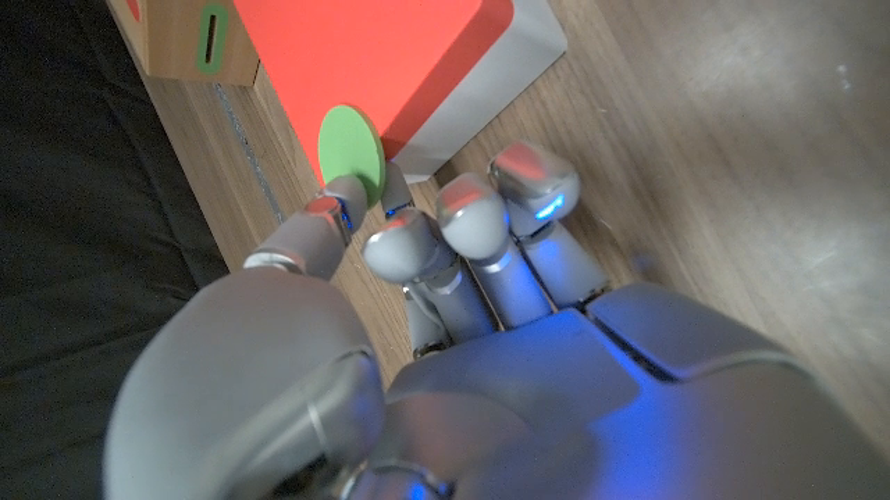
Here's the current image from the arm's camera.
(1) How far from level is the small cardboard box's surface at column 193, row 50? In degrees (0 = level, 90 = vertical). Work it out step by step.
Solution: Normal (right, down, forward): [0.46, 0.87, -0.17]
Up: [-0.60, 0.27, -0.75]
Result: 85°
